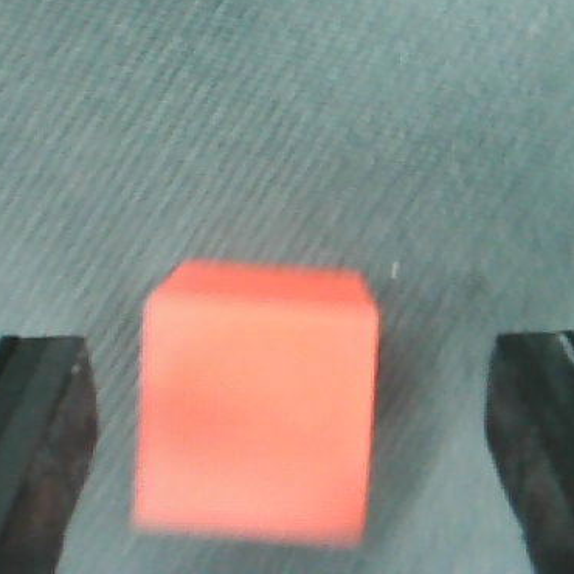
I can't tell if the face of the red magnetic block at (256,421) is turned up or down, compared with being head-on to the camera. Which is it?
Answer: Down.
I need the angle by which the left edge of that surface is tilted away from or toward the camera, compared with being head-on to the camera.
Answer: 3 degrees away.
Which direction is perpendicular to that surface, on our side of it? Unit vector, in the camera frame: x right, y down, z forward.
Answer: x=-0.02, y=0.10, z=-0.99
